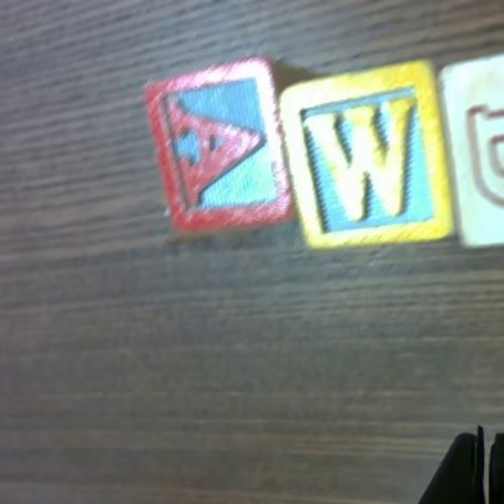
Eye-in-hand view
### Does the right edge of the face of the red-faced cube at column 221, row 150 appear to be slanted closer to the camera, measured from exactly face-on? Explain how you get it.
Normal (right, down, forward): [-0.64, 0.18, -0.75]
Result: yes

